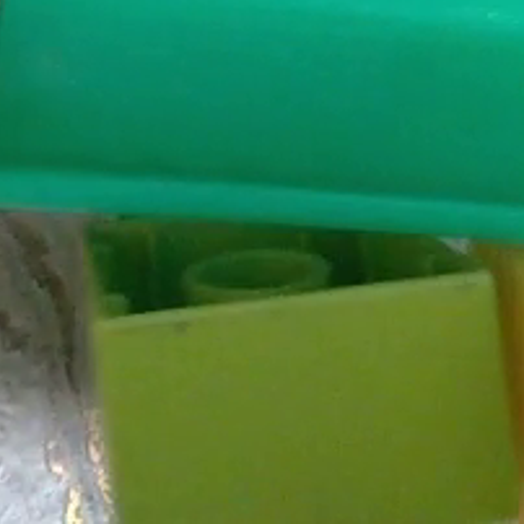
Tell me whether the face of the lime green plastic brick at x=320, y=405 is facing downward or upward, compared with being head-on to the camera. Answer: downward
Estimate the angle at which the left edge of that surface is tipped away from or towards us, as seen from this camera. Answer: towards us by 16 degrees
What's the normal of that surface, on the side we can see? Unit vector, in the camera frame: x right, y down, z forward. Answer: [0.21, 0.30, -0.93]
